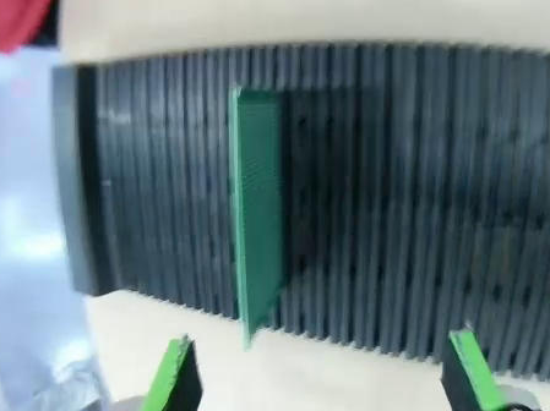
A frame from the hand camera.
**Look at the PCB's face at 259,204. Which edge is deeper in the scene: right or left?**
Right.

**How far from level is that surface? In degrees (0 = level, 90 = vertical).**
80°.

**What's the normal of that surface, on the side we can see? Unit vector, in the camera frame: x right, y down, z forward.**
[0.96, 0.05, -0.29]

